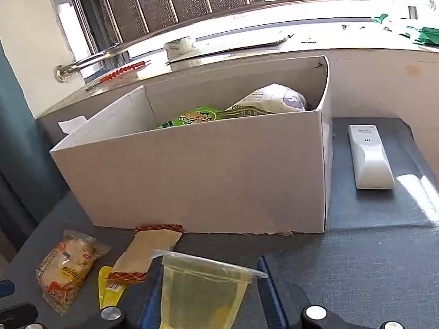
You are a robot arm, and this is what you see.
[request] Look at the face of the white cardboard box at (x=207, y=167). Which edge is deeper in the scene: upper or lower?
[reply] The lower edge.
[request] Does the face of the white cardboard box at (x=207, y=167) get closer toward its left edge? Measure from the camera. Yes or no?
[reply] No.
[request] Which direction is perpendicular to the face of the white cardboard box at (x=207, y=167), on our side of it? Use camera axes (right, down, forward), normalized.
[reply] x=-0.24, y=0.55, z=-0.80
